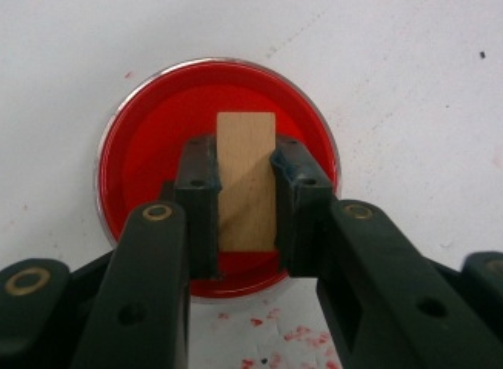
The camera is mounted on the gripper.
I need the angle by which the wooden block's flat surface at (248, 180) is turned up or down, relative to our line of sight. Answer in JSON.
{"direction": "down", "degrees": 5}
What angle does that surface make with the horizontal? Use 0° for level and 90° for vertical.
10 degrees.
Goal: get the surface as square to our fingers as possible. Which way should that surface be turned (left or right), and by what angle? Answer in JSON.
{"turn": "right", "degrees": 1}
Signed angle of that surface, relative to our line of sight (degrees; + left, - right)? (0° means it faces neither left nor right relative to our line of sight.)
-4
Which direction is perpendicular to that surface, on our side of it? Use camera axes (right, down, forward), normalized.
[0.07, 0.11, -0.99]
